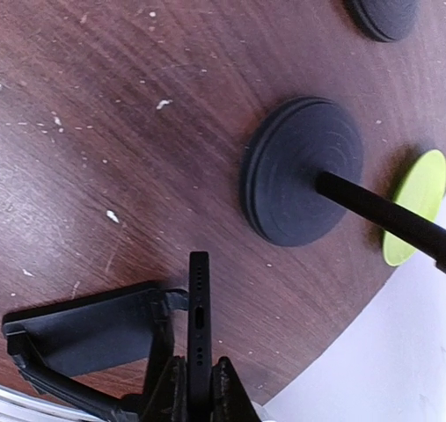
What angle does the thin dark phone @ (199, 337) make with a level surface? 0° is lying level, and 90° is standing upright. 62°
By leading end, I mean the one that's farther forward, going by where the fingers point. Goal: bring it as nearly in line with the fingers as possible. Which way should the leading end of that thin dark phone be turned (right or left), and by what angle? turn it left by 1°
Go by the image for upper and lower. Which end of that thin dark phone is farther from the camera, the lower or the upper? the upper end
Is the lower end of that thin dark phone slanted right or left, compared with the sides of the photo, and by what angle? 0°
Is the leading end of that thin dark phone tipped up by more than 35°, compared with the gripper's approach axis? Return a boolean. false
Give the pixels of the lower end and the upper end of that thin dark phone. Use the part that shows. (198, 421) and (199, 252)
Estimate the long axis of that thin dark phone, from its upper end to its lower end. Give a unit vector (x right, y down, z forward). [0.06, 0.66, -0.75]
